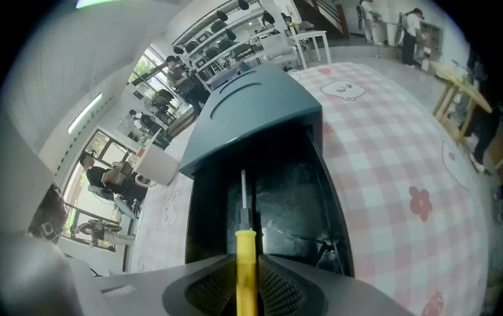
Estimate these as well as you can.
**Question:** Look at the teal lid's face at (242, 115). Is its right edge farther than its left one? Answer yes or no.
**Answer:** no

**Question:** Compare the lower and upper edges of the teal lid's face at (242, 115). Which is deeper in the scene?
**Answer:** the upper edge

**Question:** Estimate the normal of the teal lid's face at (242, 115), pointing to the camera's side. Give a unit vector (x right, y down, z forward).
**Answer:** (-0.45, -0.60, -0.67)

